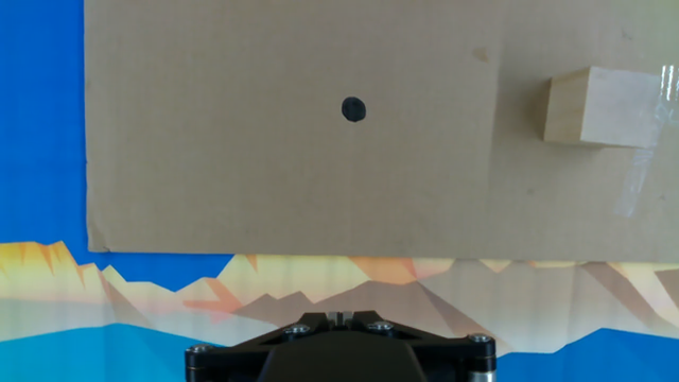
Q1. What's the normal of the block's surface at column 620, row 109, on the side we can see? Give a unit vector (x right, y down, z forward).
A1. x=0.07, y=0.08, z=-0.99

